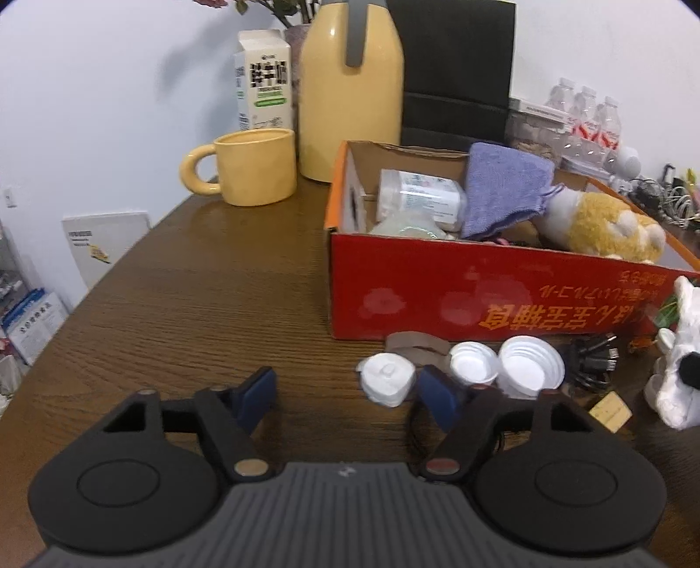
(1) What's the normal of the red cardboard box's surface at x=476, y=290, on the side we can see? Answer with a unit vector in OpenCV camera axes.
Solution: (-0.02, 0.63, -0.78)
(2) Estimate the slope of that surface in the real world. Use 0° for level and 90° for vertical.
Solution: 87 degrees
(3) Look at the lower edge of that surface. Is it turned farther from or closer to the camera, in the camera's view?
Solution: Farther from the camera
